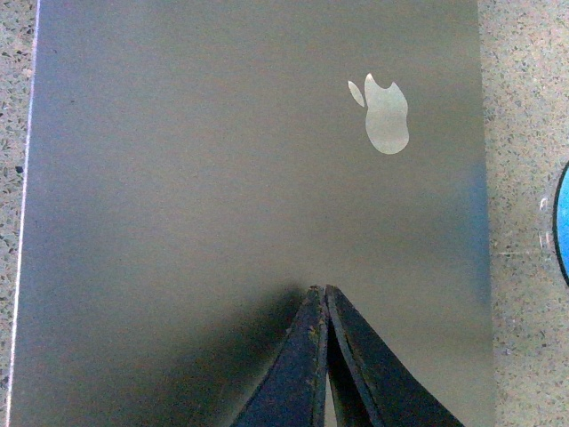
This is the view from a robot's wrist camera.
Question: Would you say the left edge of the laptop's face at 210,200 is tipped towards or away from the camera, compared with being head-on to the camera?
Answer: towards

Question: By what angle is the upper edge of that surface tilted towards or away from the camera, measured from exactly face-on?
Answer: 7° away

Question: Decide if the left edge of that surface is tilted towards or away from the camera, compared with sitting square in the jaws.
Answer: towards

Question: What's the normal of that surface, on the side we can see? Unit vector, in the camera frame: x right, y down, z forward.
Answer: [0.59, -0.09, -0.81]

